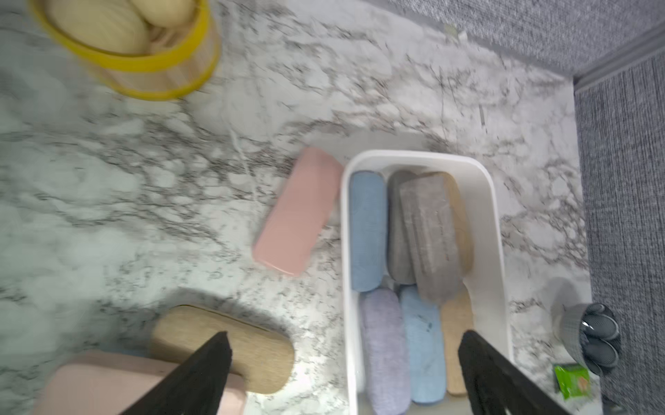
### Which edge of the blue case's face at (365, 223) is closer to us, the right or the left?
The left edge

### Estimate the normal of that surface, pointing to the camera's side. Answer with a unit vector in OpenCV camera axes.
x=0.31, y=-0.03, z=-0.95

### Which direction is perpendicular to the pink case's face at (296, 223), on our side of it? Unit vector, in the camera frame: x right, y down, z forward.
x=0.29, y=-0.05, z=-0.95

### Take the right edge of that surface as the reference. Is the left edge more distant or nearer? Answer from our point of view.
Nearer

